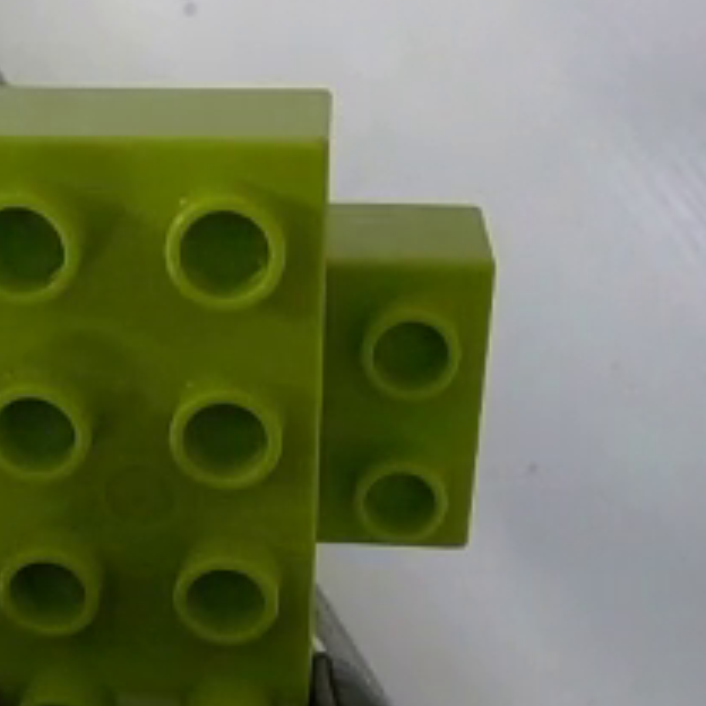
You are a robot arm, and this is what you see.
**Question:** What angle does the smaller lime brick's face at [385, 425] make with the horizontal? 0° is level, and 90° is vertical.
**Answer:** 45°

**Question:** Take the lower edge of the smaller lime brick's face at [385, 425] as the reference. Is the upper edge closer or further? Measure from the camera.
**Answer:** closer

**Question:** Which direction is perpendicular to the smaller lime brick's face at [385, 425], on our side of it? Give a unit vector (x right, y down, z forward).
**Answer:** (-0.01, 0.36, -0.93)

